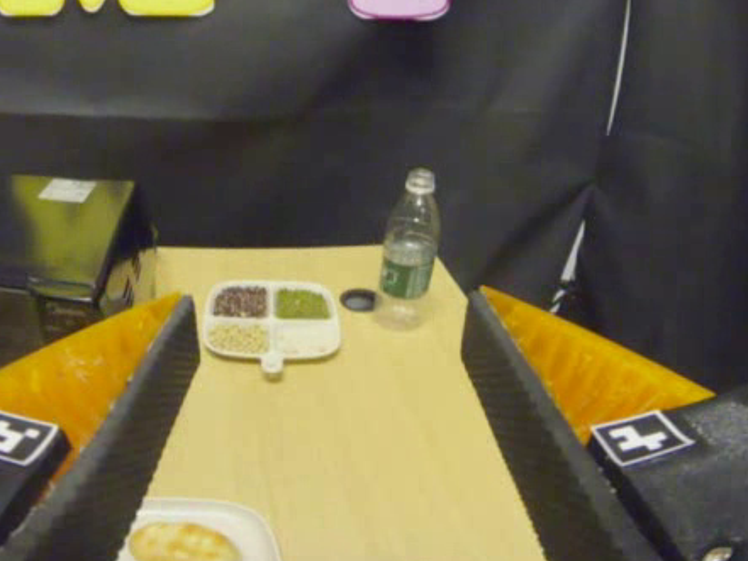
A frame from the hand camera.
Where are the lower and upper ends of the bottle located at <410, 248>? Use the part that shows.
<395, 328> and <423, 168>
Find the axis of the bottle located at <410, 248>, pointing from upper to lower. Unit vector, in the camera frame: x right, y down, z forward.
x=-0.12, y=0.90, z=0.43
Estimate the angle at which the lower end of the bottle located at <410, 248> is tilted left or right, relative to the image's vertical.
left by 10 deg
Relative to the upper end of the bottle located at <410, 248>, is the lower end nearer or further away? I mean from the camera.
further away
